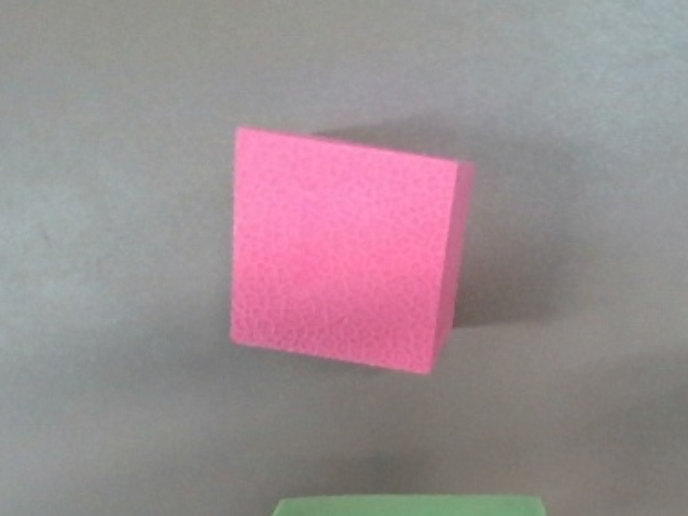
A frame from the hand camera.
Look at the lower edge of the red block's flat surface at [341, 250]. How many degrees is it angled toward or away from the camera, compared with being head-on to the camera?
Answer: 7 degrees away
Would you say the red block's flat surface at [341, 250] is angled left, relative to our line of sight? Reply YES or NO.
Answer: YES
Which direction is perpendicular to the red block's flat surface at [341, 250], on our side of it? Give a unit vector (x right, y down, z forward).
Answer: (-0.22, 0.13, -0.97)
